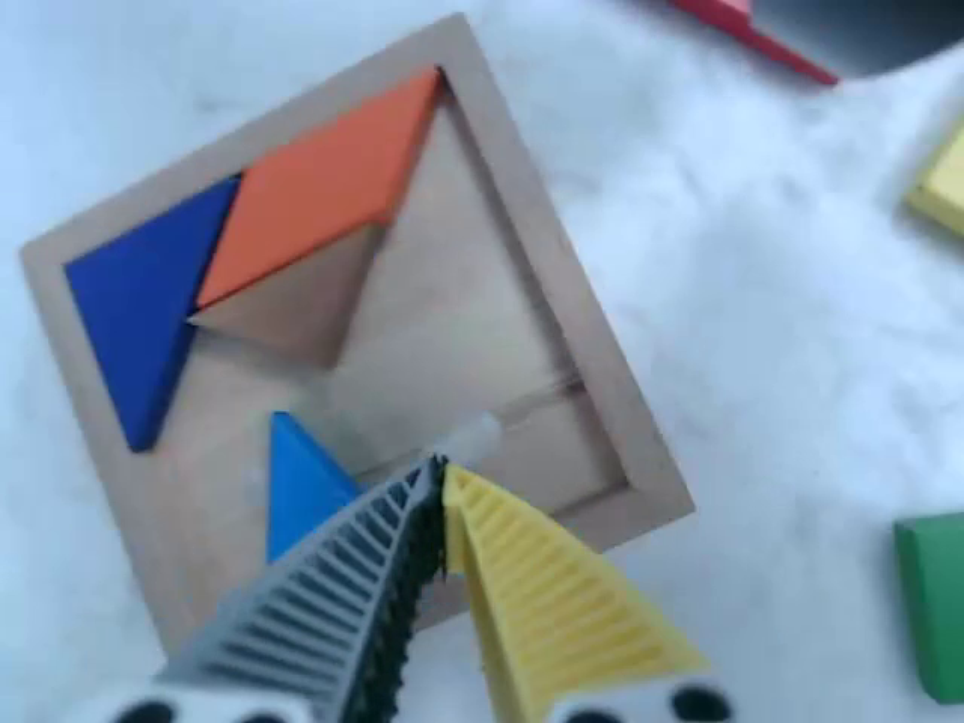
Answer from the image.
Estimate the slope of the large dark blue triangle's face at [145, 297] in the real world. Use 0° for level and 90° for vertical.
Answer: 1°
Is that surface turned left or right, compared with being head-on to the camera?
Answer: Left
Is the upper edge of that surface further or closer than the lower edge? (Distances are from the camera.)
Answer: Further
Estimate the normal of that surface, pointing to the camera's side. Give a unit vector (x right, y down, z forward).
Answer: [-0.15, -0.09, -0.99]
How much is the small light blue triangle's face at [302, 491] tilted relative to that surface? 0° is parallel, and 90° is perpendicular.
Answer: 5°
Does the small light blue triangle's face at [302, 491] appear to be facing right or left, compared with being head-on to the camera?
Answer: Left
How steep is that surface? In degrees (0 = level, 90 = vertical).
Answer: 5°
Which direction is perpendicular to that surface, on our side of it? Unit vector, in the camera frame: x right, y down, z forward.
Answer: [-0.22, -0.12, -0.97]
